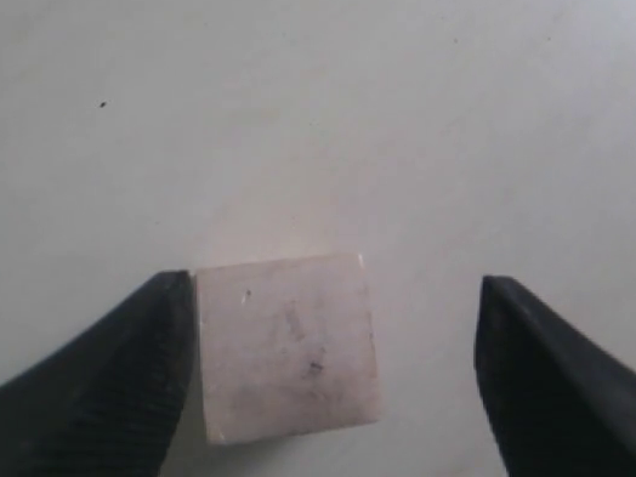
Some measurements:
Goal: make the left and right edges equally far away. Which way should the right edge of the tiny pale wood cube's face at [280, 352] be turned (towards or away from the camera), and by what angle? turn it 5° towards the camera
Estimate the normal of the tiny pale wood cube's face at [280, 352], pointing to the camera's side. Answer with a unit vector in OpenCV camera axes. [0.15, -0.07, -0.99]
